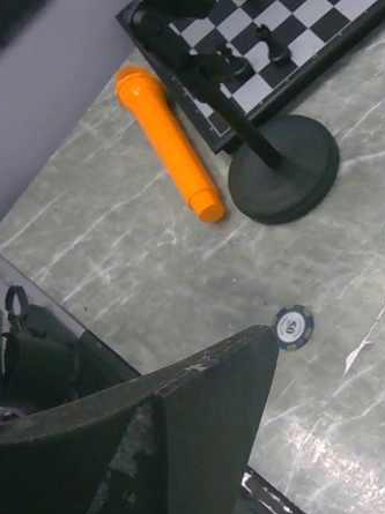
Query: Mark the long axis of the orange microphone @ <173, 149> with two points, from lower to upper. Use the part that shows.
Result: <217, 222> and <124, 66>
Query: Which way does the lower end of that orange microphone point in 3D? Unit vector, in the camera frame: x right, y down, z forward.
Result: x=0.35, y=0.71, z=-0.60
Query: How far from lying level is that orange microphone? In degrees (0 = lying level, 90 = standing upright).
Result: 5°
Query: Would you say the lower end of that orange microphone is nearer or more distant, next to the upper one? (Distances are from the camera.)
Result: nearer
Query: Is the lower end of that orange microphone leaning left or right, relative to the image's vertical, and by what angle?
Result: right by 31°
